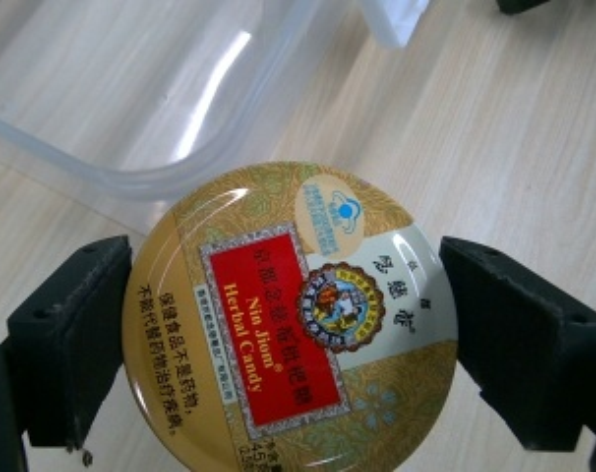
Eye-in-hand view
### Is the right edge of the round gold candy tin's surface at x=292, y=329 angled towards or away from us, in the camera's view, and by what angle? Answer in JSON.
{"direction": "away", "degrees": 7}

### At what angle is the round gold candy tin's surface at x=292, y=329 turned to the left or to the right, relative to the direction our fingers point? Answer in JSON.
{"direction": "right", "degrees": 1}

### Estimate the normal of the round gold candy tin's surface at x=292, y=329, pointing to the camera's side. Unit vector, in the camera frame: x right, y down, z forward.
(0.13, -0.14, -0.98)

